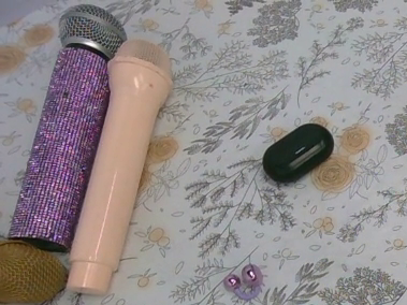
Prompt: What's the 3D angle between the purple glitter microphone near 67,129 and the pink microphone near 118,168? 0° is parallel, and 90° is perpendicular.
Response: 4 degrees

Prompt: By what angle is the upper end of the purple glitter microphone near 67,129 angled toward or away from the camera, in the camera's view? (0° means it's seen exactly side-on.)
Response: away from the camera by 30 degrees

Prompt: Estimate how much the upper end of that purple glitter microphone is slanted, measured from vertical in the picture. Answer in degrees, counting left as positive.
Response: -13

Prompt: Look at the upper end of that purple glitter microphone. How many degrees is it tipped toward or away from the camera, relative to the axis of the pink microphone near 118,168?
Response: away from the camera by 4 degrees

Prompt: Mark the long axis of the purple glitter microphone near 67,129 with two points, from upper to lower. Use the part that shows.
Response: 95,6 and 39,249

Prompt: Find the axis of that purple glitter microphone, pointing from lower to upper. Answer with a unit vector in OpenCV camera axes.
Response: [0.14, -0.86, 0.49]

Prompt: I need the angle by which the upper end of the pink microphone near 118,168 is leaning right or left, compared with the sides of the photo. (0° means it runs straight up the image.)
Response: right by 14 degrees

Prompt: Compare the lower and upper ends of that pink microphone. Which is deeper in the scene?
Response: the upper end

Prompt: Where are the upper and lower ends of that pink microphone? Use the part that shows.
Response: 149,42 and 87,293

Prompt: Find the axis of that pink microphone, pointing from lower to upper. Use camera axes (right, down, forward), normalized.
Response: [0.19, -0.88, 0.44]

